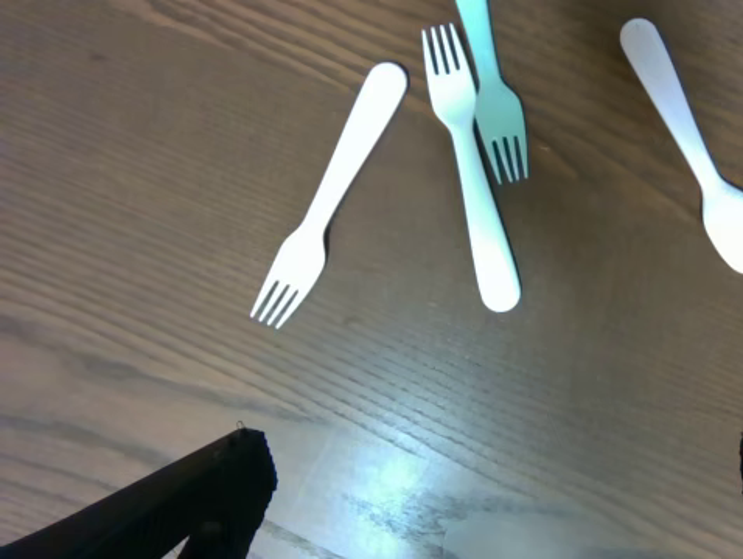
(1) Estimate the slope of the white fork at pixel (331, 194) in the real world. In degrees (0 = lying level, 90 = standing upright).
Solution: 0 degrees
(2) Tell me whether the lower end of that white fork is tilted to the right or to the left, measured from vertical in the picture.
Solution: left
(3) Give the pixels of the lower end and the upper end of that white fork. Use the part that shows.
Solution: (268, 324) and (394, 63)
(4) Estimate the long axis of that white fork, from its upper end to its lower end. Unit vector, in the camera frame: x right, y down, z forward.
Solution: (-0.42, 0.90, 0.08)
